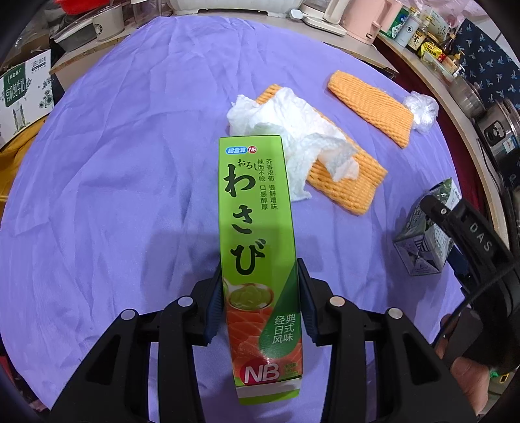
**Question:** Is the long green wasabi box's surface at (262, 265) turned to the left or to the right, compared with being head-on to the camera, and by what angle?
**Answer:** 6 degrees right

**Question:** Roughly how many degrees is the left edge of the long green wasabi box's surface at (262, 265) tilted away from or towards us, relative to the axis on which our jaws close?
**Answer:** 5 degrees towards

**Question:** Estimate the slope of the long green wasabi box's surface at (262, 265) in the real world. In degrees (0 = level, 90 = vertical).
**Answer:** 6 degrees

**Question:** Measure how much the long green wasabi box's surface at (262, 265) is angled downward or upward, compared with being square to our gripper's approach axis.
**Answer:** 33 degrees up

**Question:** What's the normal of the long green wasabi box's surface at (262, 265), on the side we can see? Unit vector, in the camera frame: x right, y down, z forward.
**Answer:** [0.10, -0.29, -0.95]

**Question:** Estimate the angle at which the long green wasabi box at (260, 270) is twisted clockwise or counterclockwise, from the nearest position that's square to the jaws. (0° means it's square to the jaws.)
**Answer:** 5 degrees CCW

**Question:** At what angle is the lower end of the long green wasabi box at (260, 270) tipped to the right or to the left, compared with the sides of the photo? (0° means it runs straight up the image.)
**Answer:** 4 degrees right

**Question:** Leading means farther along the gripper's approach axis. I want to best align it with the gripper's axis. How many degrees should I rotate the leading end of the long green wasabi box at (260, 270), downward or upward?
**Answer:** turn it 58 degrees down

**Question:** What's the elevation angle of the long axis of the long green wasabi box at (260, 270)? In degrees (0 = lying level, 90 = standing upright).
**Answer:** 0 degrees

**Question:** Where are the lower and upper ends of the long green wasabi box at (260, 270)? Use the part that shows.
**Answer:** (270, 403) and (251, 134)

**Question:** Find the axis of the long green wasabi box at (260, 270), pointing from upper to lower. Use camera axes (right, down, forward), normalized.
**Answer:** [0.07, 0.95, -0.29]

